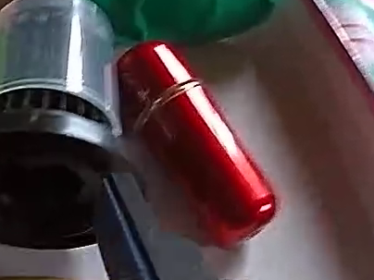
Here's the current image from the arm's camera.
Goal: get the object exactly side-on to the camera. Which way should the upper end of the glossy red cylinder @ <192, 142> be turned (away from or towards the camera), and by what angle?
turn it towards the camera by 16 degrees
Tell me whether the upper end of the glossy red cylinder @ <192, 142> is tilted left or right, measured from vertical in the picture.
left
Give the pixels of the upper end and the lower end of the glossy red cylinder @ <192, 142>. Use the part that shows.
<129, 49> and <251, 236>
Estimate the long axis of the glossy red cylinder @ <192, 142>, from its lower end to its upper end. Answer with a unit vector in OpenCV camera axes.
x=-0.54, y=-0.80, z=0.27
